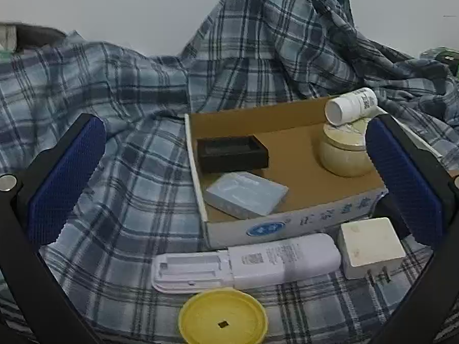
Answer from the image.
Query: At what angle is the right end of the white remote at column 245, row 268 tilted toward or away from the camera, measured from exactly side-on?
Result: away by 4 degrees
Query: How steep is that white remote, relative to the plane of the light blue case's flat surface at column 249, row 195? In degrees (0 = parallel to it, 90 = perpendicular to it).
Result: 5 degrees
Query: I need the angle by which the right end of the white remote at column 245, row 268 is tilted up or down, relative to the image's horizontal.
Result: up by 9 degrees
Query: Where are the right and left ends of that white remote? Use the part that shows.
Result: column 338, row 246 and column 149, row 275
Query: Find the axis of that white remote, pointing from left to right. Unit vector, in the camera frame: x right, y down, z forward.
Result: [0.99, -0.13, 0.06]
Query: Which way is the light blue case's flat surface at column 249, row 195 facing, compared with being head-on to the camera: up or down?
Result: up
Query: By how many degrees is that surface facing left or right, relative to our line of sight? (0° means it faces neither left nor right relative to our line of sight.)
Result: right by 4 degrees
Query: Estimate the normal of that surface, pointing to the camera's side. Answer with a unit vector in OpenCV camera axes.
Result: [0.02, -0.76, -0.65]
